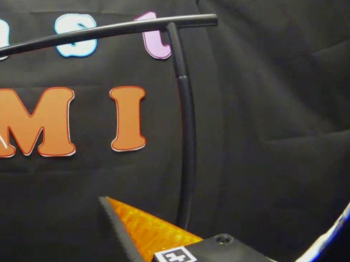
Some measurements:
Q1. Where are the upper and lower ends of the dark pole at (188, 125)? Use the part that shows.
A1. (169, 22) and (181, 229)

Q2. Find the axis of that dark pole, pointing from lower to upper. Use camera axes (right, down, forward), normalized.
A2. (-0.06, -1.00, -0.04)

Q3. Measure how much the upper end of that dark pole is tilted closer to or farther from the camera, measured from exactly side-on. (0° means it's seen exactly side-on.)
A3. 1 deg closer to the camera.

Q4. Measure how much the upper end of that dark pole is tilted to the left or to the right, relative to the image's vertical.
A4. 3 deg to the left.

